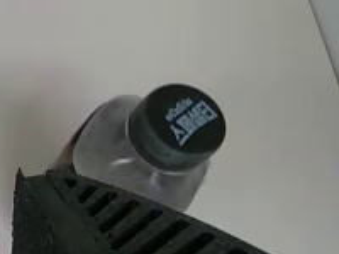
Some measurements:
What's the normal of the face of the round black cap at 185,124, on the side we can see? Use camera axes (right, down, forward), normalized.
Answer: [0.40, -0.44, -0.80]
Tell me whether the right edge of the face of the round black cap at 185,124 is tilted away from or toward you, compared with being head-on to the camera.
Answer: Away
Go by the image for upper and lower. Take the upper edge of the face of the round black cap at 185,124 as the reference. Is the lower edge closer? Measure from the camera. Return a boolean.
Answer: True
